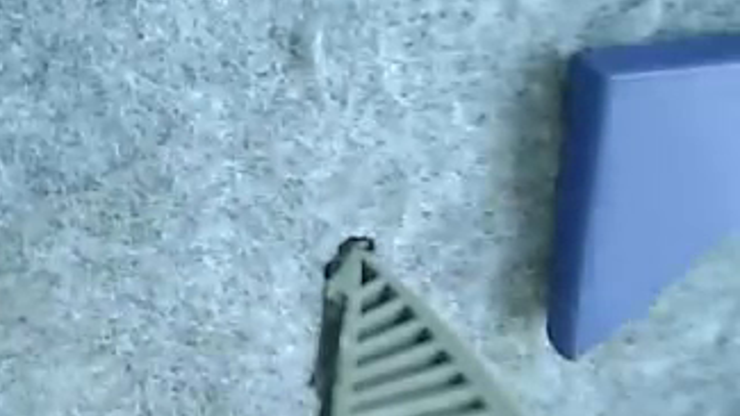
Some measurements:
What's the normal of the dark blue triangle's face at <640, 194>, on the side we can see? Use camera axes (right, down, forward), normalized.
[0.26, 0.47, -0.84]

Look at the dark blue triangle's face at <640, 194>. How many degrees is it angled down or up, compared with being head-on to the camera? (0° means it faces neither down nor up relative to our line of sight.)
31° down

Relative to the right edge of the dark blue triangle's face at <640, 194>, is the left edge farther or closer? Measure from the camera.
Closer

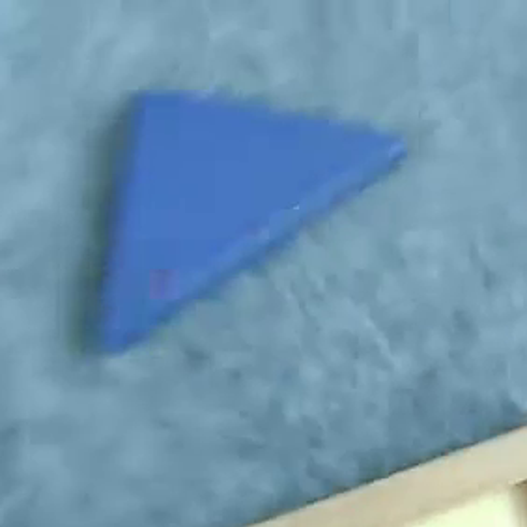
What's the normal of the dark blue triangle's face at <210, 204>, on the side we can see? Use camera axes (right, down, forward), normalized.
[-0.09, -0.33, -0.94]

